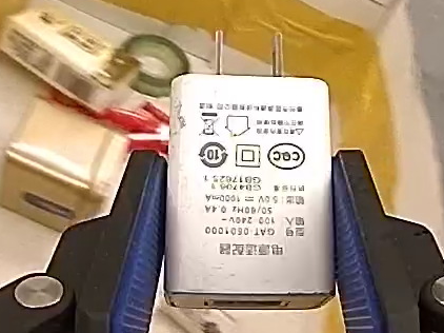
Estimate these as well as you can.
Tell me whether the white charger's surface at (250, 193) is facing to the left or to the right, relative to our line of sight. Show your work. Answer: Normal (right, down, forward): [0.12, -0.25, -0.96]
Result: right
